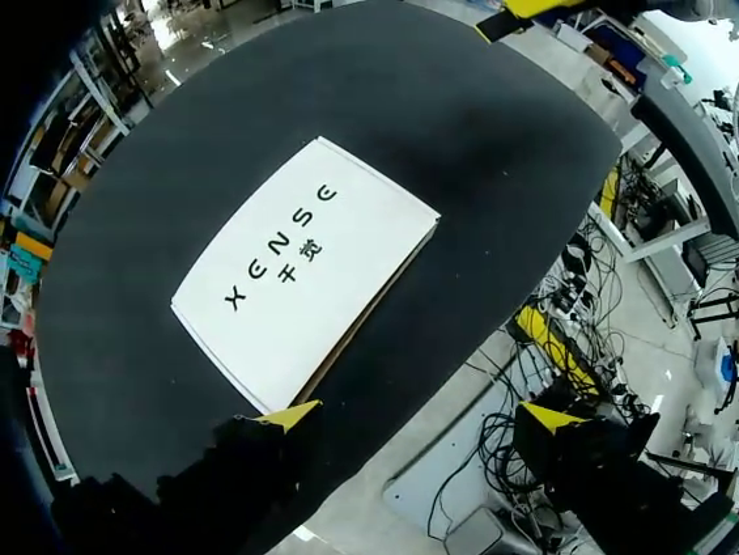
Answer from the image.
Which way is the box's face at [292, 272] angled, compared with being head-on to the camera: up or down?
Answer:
Up
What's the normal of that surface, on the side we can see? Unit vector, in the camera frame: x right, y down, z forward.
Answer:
x=-0.03, y=-0.26, z=-0.96
